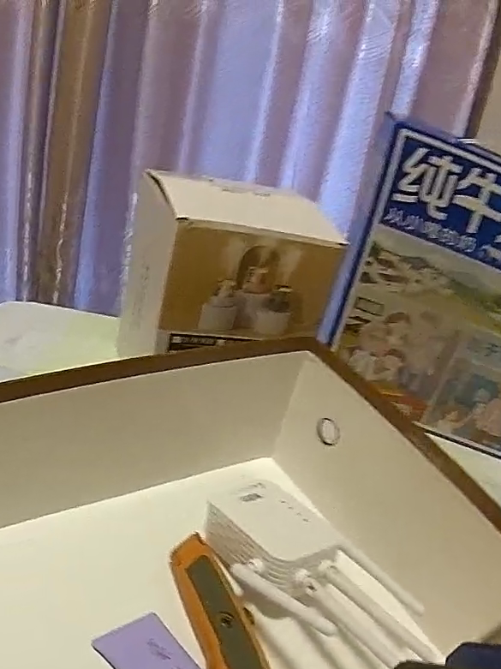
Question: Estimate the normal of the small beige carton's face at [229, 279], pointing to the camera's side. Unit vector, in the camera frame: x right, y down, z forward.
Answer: [0.27, 0.50, -0.82]

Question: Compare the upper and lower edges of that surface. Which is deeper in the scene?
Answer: Lower.

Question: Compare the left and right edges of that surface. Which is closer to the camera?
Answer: Left.

